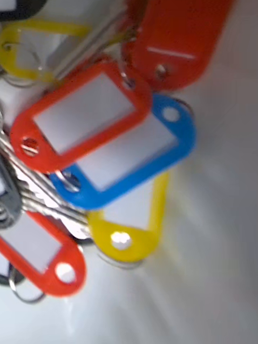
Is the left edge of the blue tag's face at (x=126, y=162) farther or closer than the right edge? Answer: Closer
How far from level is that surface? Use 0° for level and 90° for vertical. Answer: 10 degrees
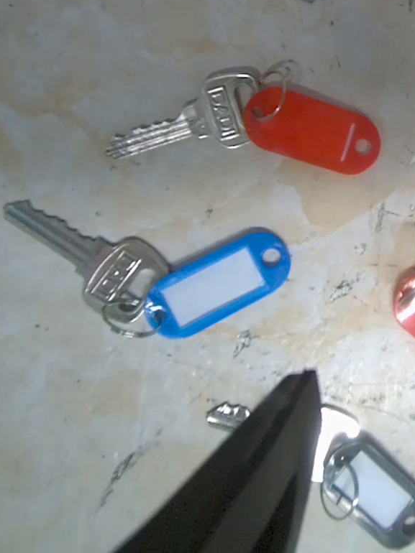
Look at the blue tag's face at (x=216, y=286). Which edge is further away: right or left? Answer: Left
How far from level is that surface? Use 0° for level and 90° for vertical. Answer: 1 degree
